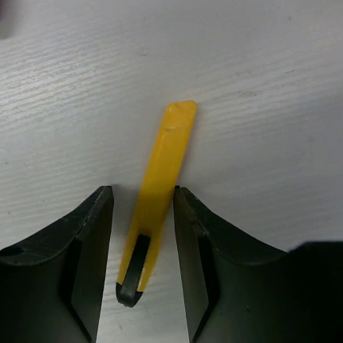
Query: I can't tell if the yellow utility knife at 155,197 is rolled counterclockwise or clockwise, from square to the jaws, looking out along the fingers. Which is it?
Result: CW
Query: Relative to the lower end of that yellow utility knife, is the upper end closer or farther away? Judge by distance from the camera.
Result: closer
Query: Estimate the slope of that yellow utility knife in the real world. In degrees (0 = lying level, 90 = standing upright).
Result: 2°
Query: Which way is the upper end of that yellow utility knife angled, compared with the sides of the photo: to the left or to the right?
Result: right
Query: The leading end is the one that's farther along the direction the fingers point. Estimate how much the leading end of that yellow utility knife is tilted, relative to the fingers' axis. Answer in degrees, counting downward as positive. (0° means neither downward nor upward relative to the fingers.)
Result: -45
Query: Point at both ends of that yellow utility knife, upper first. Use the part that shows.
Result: 182,98 and 125,305
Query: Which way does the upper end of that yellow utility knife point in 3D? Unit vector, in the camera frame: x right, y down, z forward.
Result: [0.27, -0.96, -0.11]
